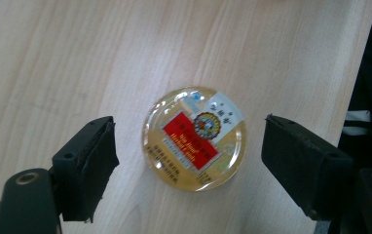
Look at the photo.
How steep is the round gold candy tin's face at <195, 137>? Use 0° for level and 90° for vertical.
1 degree.
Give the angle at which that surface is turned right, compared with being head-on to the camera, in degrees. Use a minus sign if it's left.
5
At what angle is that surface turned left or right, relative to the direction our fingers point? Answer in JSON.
{"direction": "left", "degrees": 2}
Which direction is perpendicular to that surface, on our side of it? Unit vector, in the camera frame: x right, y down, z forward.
(0.05, -0.09, -0.99)
